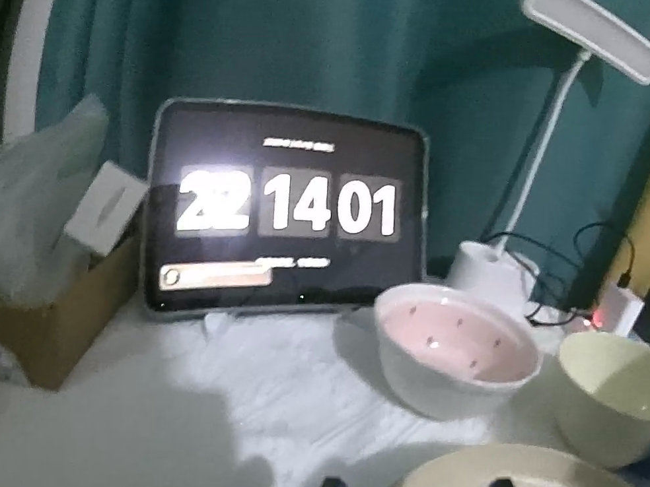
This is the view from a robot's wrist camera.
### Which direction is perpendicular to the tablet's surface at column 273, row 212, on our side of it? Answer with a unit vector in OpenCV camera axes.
x=0.32, y=-0.11, z=-0.94

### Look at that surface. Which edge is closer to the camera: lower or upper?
the lower edge

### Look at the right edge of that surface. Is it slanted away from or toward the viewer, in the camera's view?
away from the viewer

